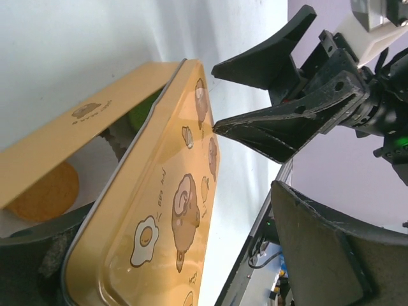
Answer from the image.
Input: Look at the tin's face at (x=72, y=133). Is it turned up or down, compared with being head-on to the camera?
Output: up
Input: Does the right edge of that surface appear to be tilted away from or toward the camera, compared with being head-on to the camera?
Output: toward
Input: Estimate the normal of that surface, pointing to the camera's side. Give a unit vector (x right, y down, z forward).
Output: (-0.16, -0.78, -0.60)
